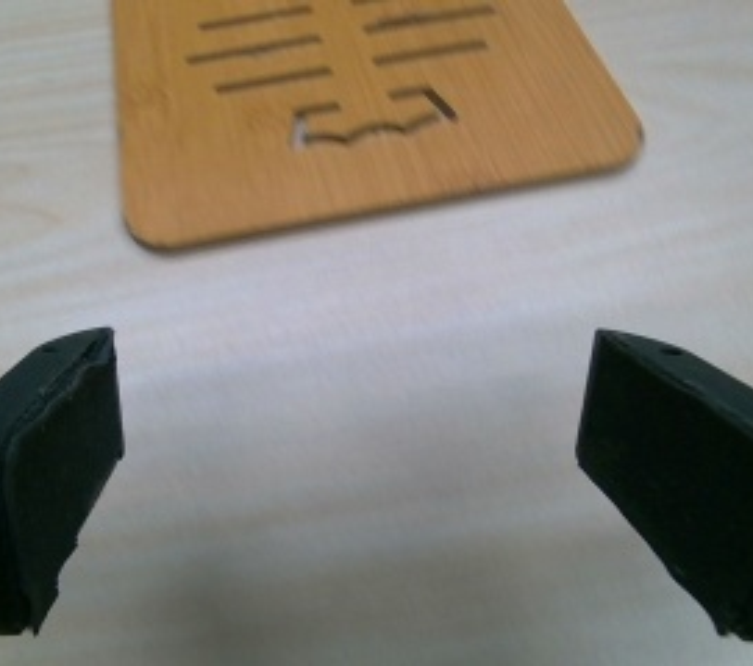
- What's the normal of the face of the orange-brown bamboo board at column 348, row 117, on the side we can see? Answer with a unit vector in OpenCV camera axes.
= (0.07, -0.45, -0.89)
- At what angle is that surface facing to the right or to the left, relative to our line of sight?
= to the right by 2°
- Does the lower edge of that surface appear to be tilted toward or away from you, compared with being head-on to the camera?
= toward me
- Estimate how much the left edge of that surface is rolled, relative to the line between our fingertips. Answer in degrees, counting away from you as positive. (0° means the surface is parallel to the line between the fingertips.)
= 3
